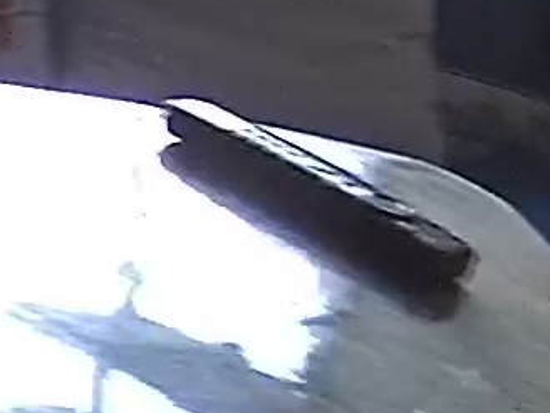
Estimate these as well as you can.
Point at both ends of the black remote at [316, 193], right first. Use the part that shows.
[464, 282] and [162, 112]

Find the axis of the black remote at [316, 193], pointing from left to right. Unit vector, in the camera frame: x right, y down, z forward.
x=0.77, y=0.39, z=-0.50

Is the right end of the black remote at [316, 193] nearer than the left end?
yes

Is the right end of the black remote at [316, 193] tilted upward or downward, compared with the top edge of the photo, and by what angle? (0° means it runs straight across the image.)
downward by 29 deg

